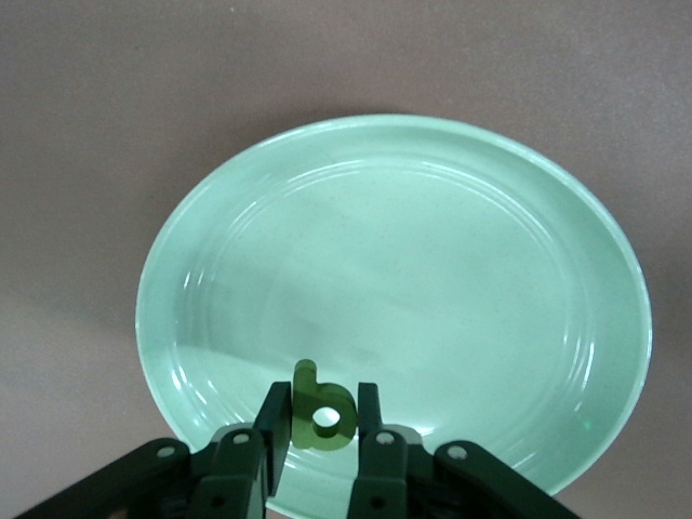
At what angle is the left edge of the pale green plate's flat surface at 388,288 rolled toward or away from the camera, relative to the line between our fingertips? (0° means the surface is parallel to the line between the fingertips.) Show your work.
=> Normal (right, down, forward): x=-0.09, y=0.42, z=-0.90
Line between the fingertips: x=1.00, y=-0.02, z=-0.01
Result: 5° away
